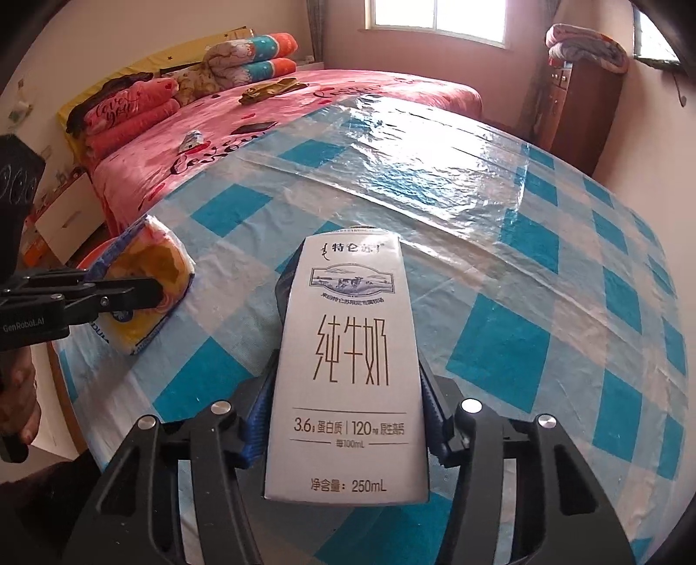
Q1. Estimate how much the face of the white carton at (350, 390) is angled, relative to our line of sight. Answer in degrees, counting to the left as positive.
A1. -3

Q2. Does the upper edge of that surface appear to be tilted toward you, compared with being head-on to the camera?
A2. nope

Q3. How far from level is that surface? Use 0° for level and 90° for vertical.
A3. 7°

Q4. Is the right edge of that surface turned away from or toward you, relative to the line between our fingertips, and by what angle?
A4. away from me by 3°

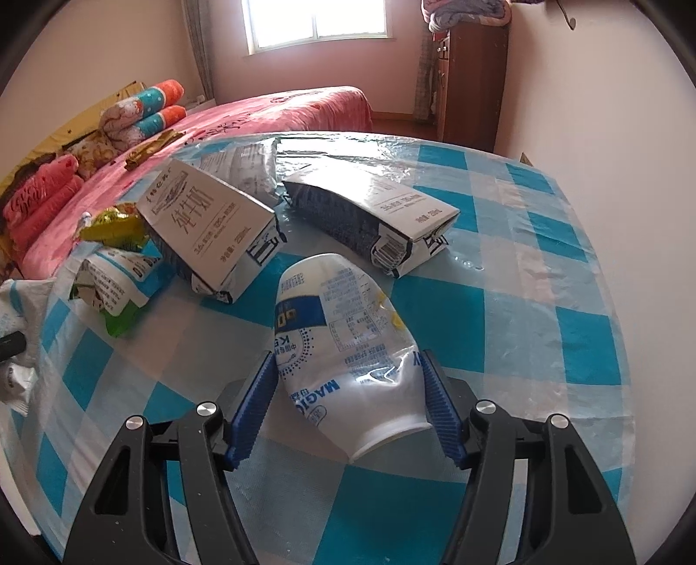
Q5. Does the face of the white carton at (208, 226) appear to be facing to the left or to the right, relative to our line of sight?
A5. to the left

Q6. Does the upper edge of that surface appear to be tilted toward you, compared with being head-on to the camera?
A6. nope

